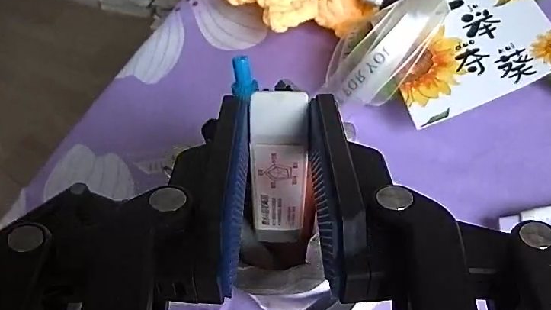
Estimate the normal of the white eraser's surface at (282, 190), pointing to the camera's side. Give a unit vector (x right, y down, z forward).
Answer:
x=-0.02, y=0.41, z=-0.91
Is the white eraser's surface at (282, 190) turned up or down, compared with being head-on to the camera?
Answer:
down
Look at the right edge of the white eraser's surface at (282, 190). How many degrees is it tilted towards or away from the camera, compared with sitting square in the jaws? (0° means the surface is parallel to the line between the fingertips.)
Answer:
1° towards the camera
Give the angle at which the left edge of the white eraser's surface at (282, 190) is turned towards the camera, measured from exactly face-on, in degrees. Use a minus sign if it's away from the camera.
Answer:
-1
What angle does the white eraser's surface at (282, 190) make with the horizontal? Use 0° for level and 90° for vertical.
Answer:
57°
